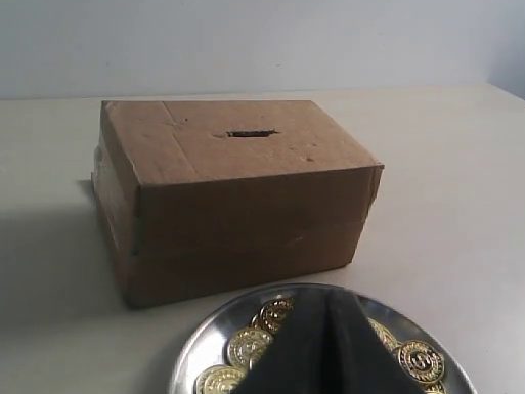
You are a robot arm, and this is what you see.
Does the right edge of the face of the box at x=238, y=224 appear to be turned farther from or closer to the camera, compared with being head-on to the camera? Farther
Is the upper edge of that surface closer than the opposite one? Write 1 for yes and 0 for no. 1
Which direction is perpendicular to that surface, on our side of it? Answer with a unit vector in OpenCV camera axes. x=0.40, y=0.54, z=-0.74
